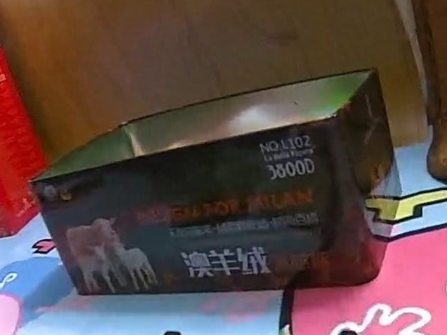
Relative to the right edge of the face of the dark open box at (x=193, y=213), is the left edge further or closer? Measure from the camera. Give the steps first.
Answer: Normal (right, down, forward): (-0.40, 0.37, -0.84)
Result: further
